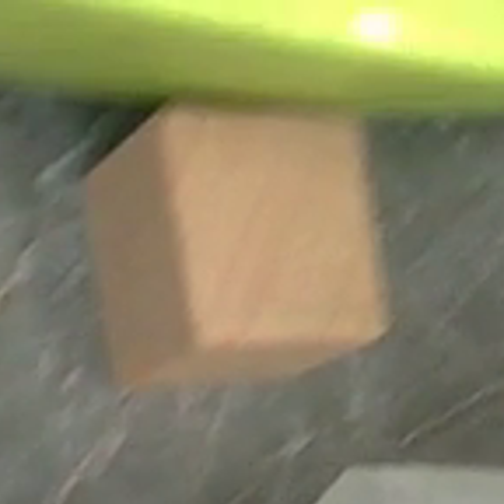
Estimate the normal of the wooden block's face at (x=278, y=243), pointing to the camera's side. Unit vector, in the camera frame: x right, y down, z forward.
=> [0.46, -0.25, -0.85]
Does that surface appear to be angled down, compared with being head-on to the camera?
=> No
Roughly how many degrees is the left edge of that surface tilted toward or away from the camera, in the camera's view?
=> Toward by 29 degrees
